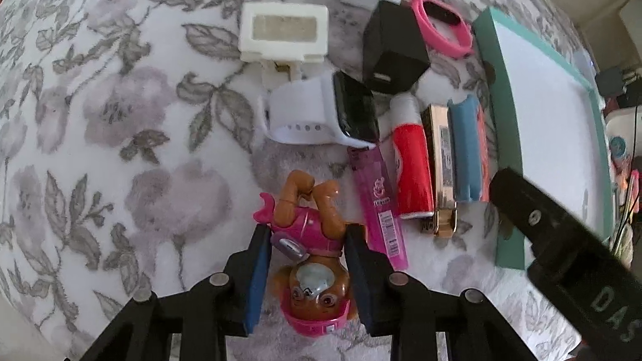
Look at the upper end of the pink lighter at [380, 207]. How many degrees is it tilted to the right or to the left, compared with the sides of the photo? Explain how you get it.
Ends: upper [359, 143]; lower [397, 271]
Result: to the left by 17 degrees
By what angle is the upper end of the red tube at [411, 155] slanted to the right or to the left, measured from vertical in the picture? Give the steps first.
Ends: upper [402, 93]; lower [416, 218]
Result: to the left by 7 degrees
